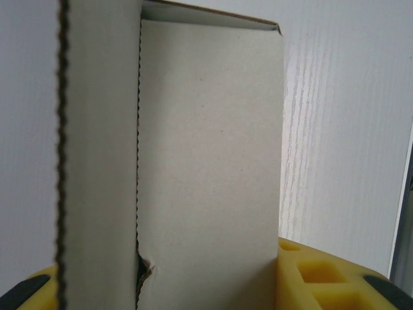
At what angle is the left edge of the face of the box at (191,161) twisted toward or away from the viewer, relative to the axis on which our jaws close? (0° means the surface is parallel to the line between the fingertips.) Toward by 9°
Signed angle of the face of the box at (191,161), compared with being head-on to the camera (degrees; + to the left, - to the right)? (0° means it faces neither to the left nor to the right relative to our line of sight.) -5
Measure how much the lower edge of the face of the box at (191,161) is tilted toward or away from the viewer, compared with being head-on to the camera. Away by 3°
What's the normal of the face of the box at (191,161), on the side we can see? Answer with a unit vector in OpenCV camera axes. [0.14, 0.02, -0.99]
